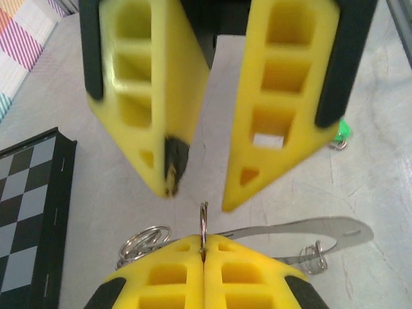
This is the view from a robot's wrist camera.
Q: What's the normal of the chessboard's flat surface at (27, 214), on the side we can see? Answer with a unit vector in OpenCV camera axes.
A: [-0.31, -0.47, -0.83]
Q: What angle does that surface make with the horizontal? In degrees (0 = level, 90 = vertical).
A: 1 deg.
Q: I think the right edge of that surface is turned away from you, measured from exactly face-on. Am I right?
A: No.
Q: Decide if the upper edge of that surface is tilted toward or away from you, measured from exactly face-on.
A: Away.
